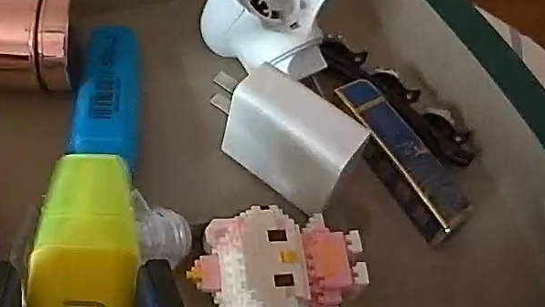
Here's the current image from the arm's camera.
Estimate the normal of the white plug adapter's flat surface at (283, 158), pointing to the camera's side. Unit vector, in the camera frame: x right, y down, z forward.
x=-0.58, y=0.52, z=-0.63

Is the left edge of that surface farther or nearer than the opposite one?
farther

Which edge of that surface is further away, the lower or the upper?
the lower edge

